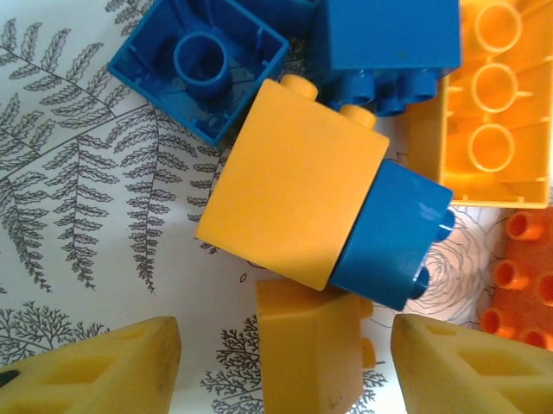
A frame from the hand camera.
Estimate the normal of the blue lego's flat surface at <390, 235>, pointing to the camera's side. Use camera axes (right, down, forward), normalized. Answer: x=0.09, y=0.04, z=-1.00
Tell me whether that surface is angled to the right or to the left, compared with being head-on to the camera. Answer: To the right
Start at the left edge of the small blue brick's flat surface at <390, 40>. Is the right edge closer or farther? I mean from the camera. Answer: Farther
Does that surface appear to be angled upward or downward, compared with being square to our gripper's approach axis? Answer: Upward
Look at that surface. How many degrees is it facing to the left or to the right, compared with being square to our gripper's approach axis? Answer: 6 degrees to the right
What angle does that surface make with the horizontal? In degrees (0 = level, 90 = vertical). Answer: 1 degree
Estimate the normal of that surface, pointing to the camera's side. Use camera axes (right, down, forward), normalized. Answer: x=0.07, y=0.06, z=-1.00
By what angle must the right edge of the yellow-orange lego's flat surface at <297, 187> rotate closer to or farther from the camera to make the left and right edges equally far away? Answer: Turn it 7 degrees closer to the camera
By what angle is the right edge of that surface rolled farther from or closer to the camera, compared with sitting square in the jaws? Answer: 5 degrees farther from the camera
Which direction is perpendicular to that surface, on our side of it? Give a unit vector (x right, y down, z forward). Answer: x=0.07, y=0.03, z=-1.00
